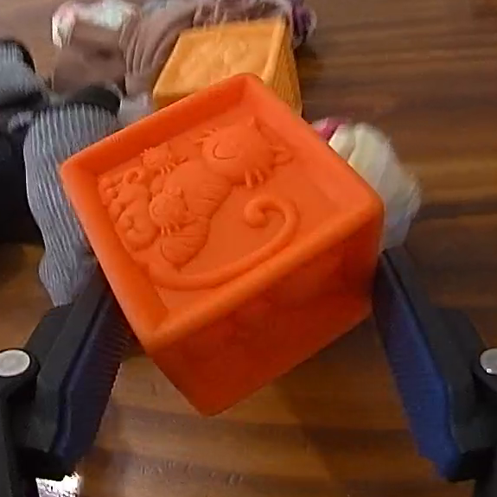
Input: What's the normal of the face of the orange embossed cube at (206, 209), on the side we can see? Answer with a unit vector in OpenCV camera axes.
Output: [-0.14, -0.54, -0.83]
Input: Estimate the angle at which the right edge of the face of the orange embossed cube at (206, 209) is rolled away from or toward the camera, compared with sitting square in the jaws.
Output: 8° toward
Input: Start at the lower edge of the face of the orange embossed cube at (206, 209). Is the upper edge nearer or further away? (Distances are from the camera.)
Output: further away
